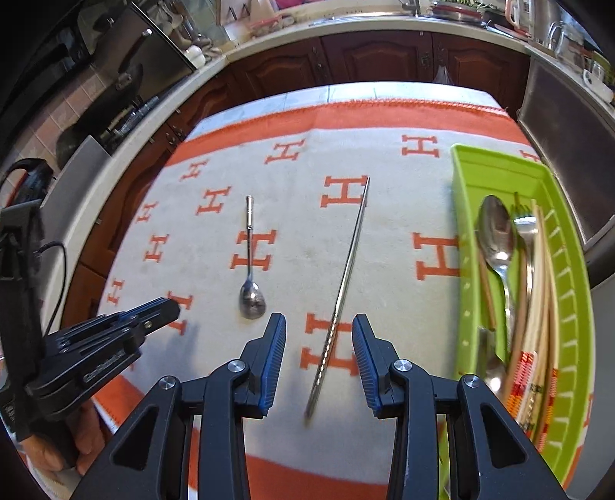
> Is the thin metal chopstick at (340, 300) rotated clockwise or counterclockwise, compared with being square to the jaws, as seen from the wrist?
clockwise
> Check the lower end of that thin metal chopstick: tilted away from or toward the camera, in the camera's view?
toward
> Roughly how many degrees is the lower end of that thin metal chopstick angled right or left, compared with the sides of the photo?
left by 14 deg
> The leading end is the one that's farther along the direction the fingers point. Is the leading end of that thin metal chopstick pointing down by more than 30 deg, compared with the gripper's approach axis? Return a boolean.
false
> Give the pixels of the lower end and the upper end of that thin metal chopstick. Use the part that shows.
(306, 420) and (368, 177)
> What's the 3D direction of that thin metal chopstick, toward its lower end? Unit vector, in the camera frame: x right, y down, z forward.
(-0.28, 0.88, -0.38)
